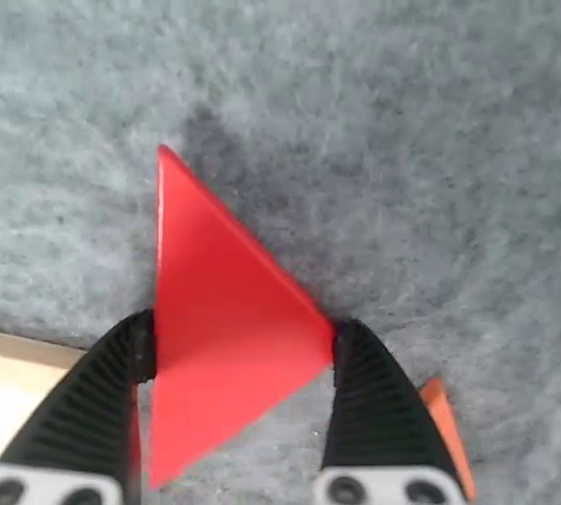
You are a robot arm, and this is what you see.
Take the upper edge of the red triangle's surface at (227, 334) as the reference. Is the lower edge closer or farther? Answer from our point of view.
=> farther
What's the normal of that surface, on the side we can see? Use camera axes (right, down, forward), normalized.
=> [0.11, 0.43, -0.90]
